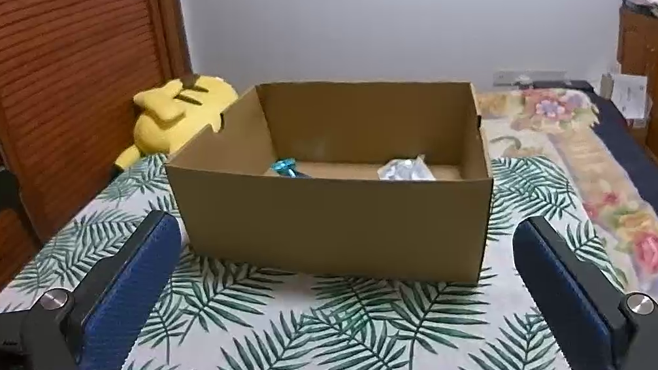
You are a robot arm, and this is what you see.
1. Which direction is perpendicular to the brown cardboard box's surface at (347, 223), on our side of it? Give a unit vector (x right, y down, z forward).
(-0.23, 0.58, -0.78)
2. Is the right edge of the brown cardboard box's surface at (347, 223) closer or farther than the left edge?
Closer.
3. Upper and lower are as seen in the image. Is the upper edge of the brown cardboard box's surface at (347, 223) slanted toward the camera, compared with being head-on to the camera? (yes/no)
Yes.
